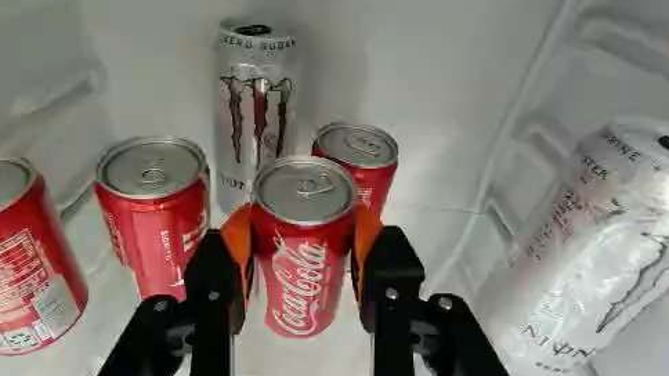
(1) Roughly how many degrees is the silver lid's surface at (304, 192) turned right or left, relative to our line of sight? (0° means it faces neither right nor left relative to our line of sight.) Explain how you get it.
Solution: Normal (right, down, forward): x=0.08, y=-0.74, z=-0.67
Result: Right by 2°
